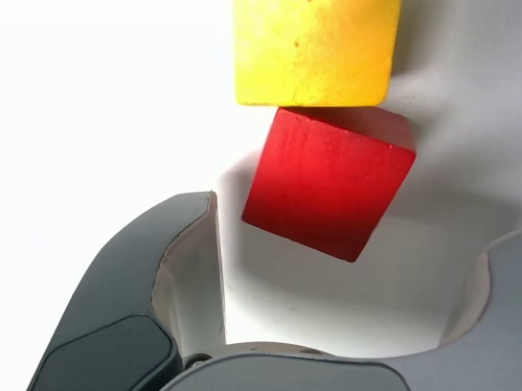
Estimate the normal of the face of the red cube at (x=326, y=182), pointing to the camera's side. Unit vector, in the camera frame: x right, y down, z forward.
x=-0.19, y=0.40, z=-0.90

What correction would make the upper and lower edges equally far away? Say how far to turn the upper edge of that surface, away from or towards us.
turn it away from us by 22 deg

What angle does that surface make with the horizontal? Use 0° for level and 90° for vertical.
2 deg

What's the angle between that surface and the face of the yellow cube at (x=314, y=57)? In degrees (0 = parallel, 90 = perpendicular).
2 deg

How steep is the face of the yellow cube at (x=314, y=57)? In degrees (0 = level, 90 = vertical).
2 deg

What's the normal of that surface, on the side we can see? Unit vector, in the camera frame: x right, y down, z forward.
x=-0.18, y=0.42, z=-0.89

